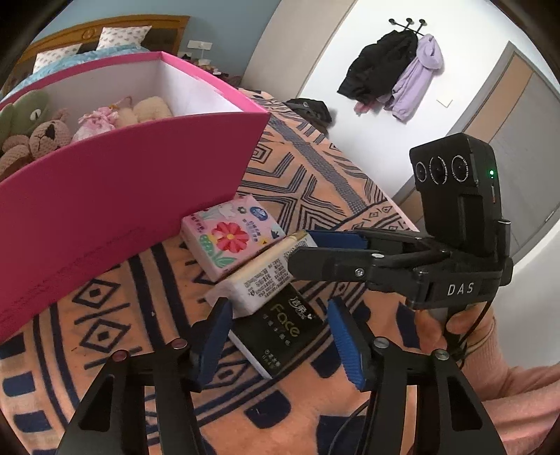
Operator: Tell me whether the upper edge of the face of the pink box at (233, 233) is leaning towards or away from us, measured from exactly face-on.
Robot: away from us
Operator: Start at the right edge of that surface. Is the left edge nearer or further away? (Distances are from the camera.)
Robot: nearer
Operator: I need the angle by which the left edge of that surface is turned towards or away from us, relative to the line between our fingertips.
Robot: towards us by 26 degrees
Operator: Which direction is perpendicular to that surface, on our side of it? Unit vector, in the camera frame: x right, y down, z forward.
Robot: (0.45, -0.57, -0.69)
